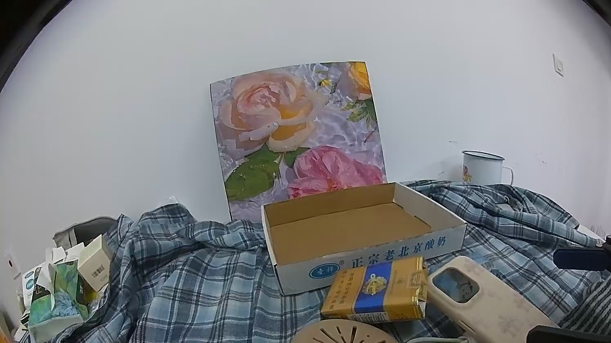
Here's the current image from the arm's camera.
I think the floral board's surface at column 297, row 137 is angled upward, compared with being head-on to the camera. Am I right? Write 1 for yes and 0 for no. 1
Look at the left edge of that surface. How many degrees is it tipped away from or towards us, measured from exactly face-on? Towards by 3 deg
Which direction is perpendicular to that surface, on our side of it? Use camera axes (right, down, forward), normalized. [0.08, -0.07, -0.99]
